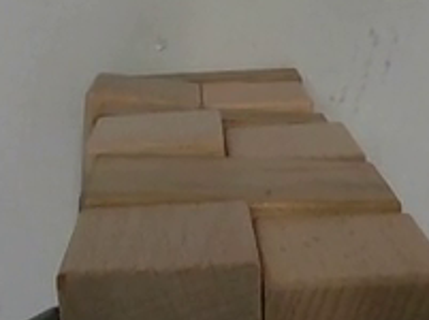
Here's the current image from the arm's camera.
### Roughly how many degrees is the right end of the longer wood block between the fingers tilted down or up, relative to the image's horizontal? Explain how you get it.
Ends: right [400, 188]; left [84, 180]
Result: 2 deg down

